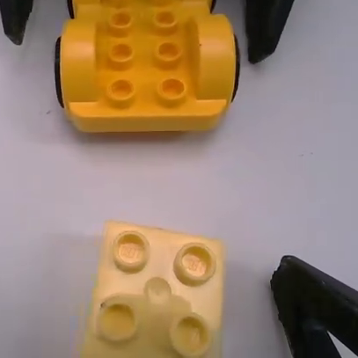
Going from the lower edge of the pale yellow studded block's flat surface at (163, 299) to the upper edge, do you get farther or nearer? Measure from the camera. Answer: farther
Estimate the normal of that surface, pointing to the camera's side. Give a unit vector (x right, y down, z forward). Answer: [0.17, -0.46, -0.87]
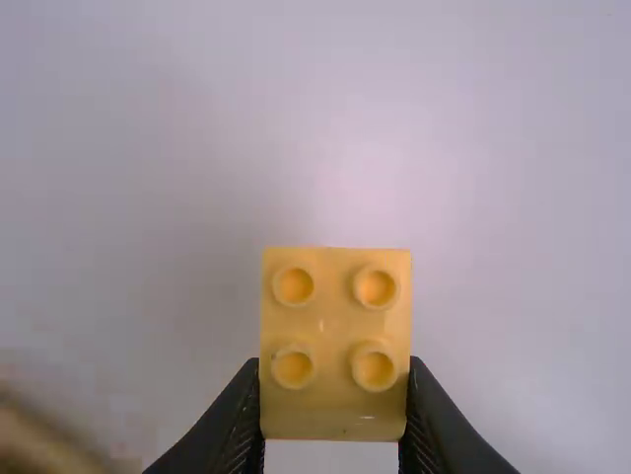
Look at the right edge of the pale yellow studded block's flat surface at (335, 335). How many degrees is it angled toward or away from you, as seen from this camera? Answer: toward by 2°
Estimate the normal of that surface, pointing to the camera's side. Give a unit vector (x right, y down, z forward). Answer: [-0.08, -0.03, -1.00]
